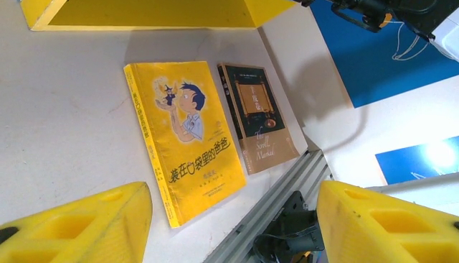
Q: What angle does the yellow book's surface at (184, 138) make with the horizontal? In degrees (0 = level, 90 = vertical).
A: 3 degrees
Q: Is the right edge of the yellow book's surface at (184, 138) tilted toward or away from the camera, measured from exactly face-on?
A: away
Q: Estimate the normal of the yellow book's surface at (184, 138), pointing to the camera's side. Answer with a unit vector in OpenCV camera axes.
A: [0.71, -0.25, -0.66]
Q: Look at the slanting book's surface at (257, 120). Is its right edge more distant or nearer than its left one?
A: more distant
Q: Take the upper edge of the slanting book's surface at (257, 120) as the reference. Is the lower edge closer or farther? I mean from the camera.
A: closer
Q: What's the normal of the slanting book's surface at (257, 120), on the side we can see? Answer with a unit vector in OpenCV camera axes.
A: [0.70, -0.27, -0.66]
